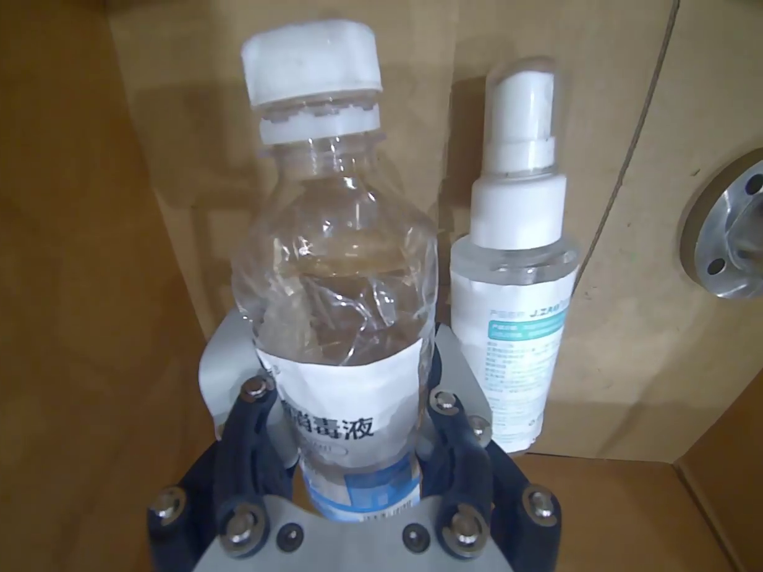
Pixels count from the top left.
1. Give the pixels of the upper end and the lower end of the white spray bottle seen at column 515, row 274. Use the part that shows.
column 516, row 68 and column 506, row 452
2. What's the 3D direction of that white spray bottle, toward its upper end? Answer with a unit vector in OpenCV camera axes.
[-0.12, -0.96, -0.23]
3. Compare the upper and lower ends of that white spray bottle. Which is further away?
the lower end
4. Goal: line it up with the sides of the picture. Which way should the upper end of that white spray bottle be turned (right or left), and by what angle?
turn it 2 degrees left
